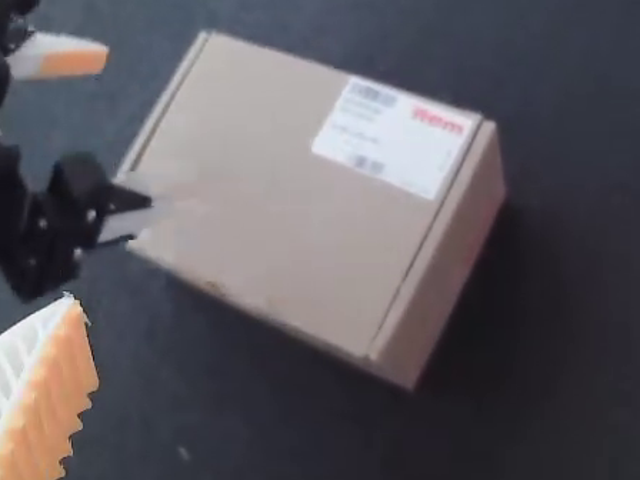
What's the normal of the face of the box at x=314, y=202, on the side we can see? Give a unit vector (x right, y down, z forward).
[-0.27, -0.35, -0.90]

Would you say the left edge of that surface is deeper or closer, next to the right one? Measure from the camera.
Deeper

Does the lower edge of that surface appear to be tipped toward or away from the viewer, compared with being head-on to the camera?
Toward

